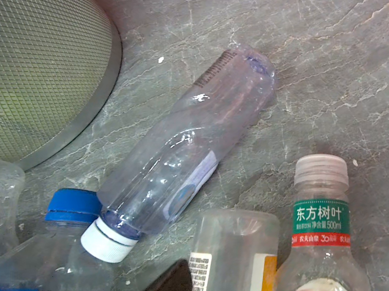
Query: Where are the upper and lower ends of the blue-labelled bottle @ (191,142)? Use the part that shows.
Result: (263,55) and (95,256)
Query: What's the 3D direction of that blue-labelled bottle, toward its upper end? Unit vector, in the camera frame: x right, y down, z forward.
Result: (0.63, -0.78, -0.03)
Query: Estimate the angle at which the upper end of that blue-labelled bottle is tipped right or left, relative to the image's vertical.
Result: 40 deg right.
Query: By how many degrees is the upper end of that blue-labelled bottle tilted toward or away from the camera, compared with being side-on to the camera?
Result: 2 deg toward.
